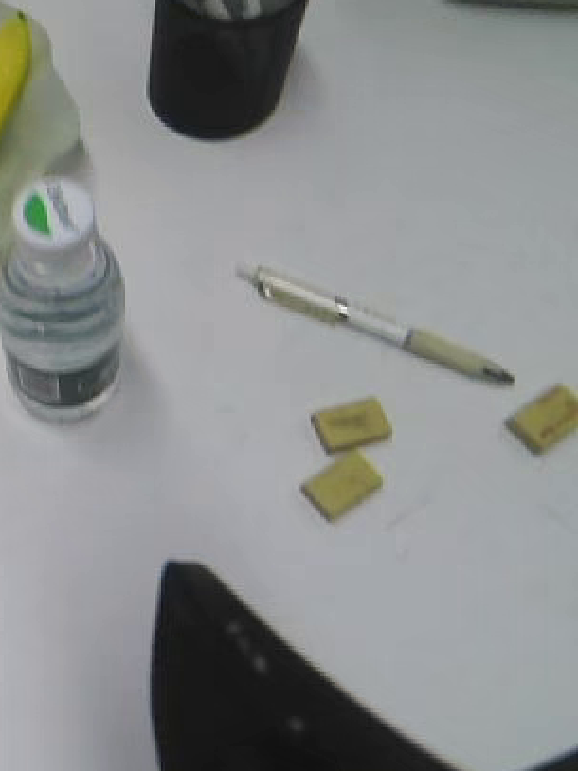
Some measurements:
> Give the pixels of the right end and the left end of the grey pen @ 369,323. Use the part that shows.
514,380 and 238,271
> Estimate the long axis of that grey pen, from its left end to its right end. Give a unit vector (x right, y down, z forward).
(0.91, 0.41, -0.03)
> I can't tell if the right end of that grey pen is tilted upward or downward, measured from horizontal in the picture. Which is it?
Down.
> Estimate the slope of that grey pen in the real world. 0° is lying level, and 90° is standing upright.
2°.
